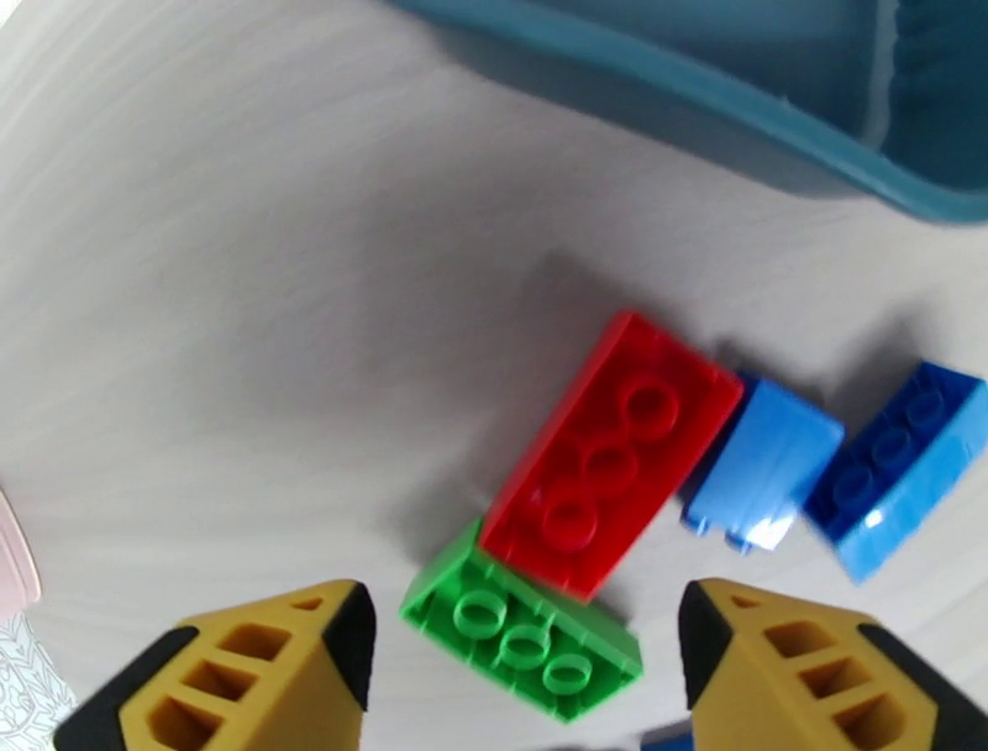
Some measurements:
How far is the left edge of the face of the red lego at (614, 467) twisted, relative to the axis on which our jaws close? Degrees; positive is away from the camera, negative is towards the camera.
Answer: 8
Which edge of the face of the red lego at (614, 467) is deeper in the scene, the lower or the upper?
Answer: Lower
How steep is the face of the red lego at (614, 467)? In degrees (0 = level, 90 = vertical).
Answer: 3 degrees
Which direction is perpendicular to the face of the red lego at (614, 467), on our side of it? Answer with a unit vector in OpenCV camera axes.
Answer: (-0.15, 0.18, -0.97)
